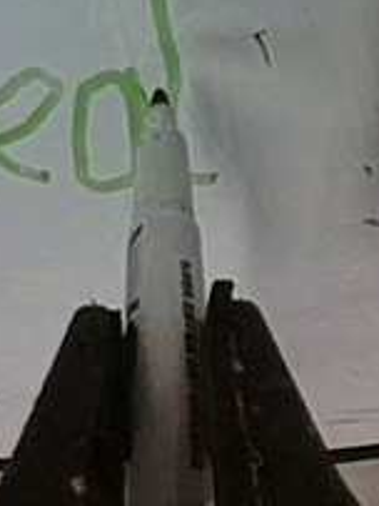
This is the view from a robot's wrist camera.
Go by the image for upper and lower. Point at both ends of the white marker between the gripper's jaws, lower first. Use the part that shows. (168,505) and (162,90)
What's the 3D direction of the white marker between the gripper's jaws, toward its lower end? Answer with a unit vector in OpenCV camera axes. [0.03, 0.54, -0.84]
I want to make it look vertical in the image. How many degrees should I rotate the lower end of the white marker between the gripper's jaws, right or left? turn it 1 deg left
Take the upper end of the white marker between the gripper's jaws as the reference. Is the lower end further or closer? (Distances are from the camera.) closer
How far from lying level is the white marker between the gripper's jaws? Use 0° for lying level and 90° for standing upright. 38 deg
